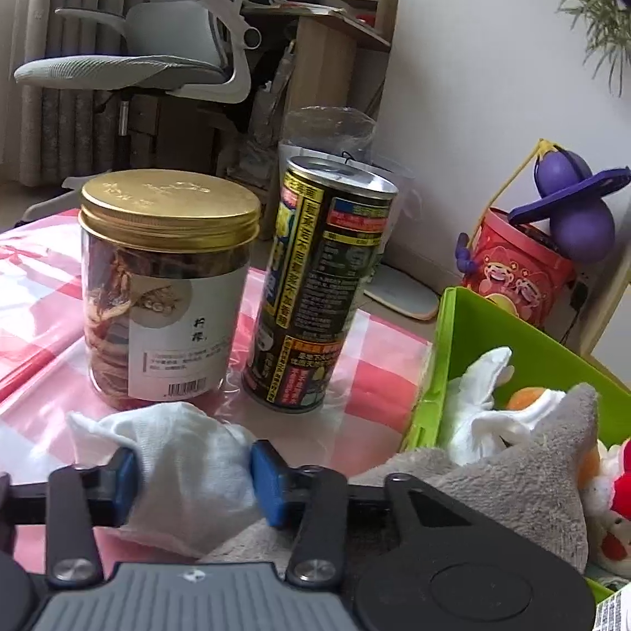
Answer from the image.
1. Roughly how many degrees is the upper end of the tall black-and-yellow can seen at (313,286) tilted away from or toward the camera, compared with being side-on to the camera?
26 deg toward the camera
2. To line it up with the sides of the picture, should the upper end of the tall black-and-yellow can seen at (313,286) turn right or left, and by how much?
turn it 16 deg left
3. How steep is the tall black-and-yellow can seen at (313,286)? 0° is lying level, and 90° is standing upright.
89 deg
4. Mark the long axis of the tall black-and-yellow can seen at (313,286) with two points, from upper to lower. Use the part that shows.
(344,164) and (274,408)
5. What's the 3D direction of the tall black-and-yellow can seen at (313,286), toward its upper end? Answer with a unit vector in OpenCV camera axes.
(0.27, -0.84, -0.46)
